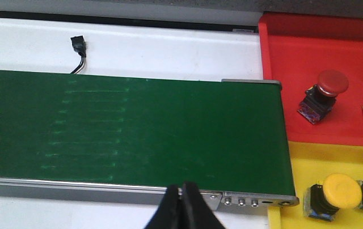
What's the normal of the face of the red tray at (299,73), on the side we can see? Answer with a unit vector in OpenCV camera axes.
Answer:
x=0.00, y=-0.54, z=-0.84
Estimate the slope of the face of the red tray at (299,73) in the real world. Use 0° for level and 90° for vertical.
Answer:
0 degrees.
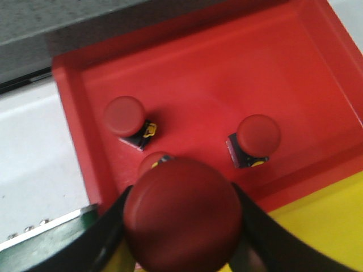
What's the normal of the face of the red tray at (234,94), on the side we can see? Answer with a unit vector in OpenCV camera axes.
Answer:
x=-0.01, y=-0.25, z=-0.97
